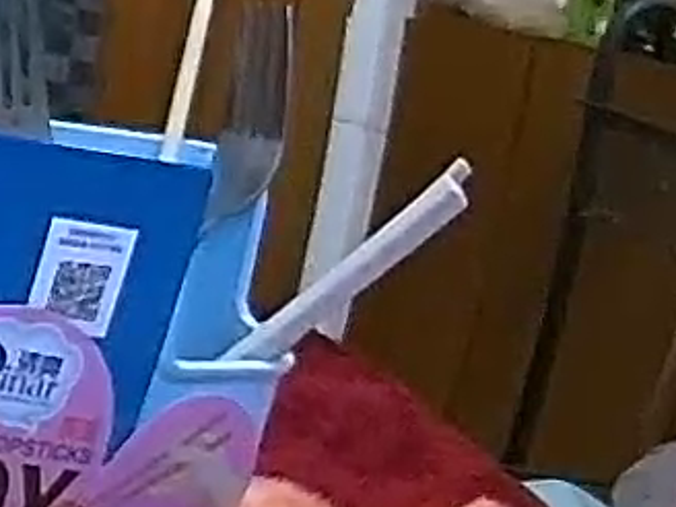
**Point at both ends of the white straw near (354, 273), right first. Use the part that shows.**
(475, 175) and (229, 369)

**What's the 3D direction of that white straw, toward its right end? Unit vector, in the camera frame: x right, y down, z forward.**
x=0.79, y=-0.58, z=-0.22

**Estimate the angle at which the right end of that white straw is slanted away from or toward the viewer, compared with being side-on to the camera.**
toward the viewer by 13 degrees

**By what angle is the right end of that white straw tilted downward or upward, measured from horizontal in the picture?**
upward by 38 degrees

